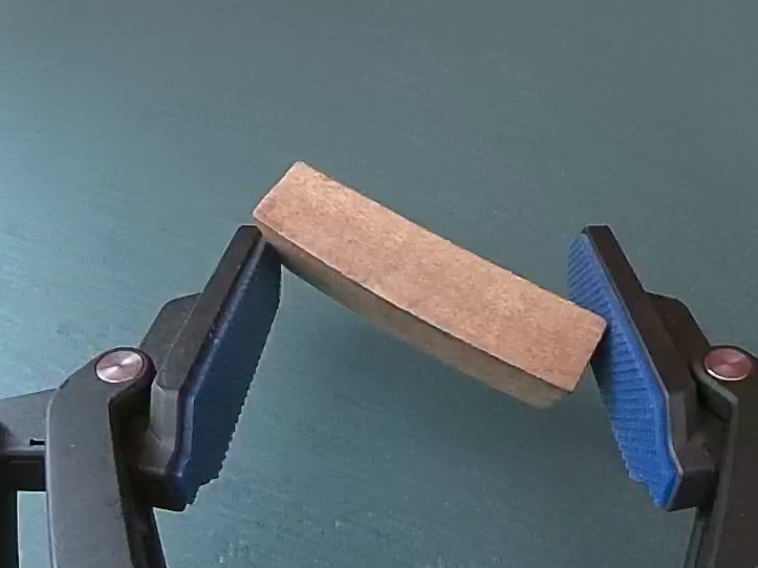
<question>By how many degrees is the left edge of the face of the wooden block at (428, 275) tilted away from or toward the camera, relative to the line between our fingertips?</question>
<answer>away by 2 degrees</answer>
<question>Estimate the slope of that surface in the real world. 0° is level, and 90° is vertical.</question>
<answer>9 degrees</answer>
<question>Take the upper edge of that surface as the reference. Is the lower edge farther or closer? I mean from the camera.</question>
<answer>closer</answer>
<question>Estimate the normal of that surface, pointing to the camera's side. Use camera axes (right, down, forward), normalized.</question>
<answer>x=-0.08, y=-0.30, z=-0.95</answer>
